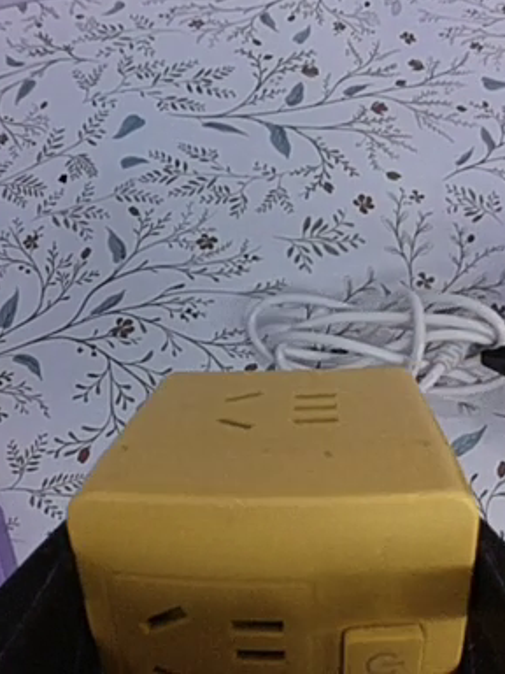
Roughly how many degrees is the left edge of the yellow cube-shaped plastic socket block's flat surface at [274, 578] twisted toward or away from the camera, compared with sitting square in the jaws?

3° away

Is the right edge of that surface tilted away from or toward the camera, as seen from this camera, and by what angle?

4° toward

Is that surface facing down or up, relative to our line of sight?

Down

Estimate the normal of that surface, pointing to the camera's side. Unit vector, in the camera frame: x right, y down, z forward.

[-0.10, 0.23, -0.97]

